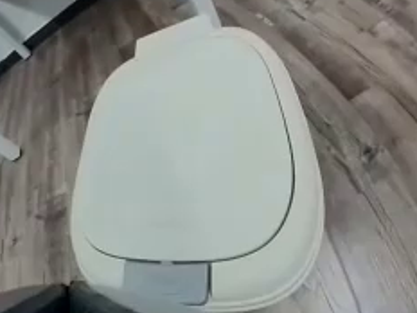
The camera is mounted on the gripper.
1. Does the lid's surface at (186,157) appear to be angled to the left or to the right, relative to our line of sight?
left
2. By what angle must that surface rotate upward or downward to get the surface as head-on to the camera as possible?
turn it down by 30 degrees
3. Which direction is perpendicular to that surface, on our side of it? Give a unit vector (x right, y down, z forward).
[-0.23, -0.48, -0.85]
